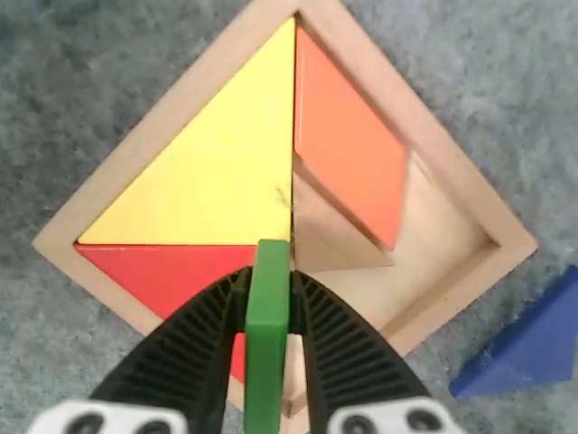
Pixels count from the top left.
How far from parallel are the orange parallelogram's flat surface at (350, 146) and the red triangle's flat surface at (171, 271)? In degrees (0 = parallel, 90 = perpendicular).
3 degrees

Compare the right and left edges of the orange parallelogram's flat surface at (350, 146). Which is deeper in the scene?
The right edge

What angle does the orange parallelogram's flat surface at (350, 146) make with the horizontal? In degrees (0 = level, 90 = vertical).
4 degrees

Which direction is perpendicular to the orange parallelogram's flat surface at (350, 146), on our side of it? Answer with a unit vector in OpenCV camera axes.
(0.12, 0.28, -0.95)

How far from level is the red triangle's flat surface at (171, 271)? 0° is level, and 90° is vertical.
4 degrees

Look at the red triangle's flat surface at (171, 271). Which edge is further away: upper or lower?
The lower edge

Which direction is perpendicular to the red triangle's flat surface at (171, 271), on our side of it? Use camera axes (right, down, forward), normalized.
(0.08, 0.32, -0.94)

